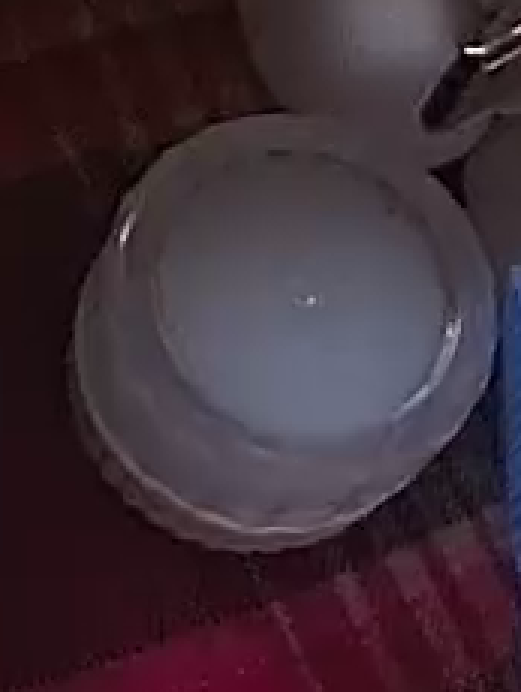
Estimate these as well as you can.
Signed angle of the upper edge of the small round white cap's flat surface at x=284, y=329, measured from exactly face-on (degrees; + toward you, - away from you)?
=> -19
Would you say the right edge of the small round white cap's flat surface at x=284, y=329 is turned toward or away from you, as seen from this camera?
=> Away from me.
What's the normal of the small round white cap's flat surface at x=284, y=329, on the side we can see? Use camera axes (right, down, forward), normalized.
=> (0.28, -0.30, -0.91)
